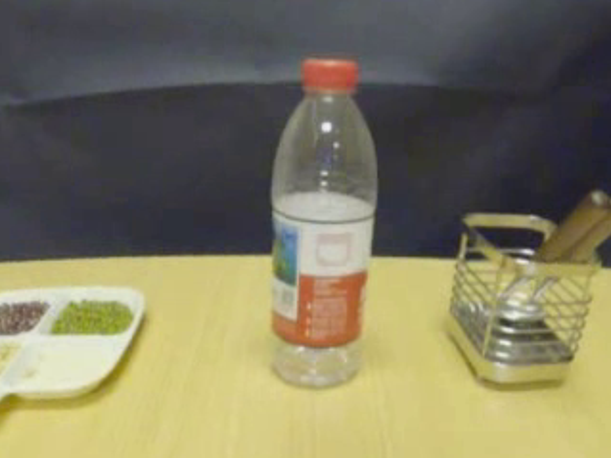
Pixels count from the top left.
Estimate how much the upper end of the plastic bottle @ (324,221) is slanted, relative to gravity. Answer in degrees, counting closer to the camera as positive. -5
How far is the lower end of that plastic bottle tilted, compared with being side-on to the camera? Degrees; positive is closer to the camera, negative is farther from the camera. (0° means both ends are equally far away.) -13
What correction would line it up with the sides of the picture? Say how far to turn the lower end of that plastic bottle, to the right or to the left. turn it right by 3°
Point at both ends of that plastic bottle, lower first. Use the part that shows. (315,386) and (330,58)
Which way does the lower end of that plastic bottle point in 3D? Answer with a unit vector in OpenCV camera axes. (-0.03, 0.98, 0.21)
